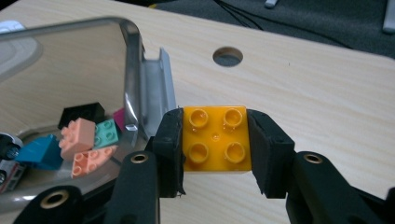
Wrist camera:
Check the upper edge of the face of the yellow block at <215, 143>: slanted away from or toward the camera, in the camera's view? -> away from the camera
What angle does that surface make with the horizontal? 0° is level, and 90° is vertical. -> 12 degrees
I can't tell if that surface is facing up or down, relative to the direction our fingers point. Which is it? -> up
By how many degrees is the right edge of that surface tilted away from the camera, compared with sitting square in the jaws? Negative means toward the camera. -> -1
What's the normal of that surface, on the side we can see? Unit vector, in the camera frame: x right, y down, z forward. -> [0.00, -0.38, -0.93]
